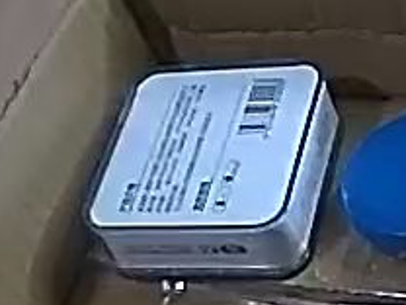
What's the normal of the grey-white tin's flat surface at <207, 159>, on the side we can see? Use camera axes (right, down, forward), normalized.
(-0.35, -0.65, -0.67)
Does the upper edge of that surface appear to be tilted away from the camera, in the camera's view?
Yes.
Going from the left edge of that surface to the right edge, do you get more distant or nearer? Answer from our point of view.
Nearer.
